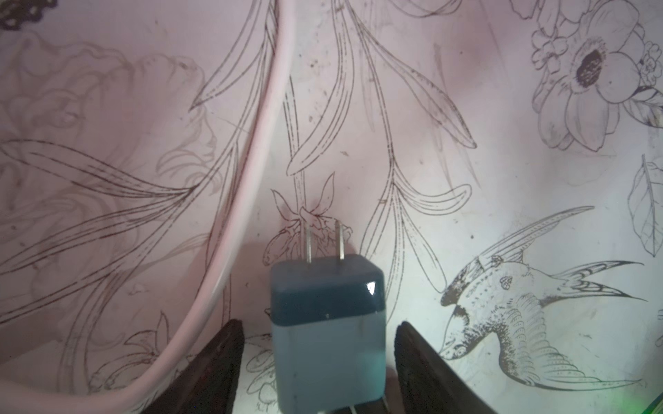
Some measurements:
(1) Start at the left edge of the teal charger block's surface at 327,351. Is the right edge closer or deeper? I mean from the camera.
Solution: deeper
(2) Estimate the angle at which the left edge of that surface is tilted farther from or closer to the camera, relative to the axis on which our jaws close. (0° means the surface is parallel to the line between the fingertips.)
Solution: 10° closer to the camera
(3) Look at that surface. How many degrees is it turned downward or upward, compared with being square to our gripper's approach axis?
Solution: 24° upward
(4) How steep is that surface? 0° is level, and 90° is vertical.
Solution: 3°
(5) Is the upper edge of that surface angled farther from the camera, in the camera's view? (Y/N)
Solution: N
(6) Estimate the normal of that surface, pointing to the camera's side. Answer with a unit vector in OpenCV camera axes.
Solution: [0.21, 0.07, -0.97]
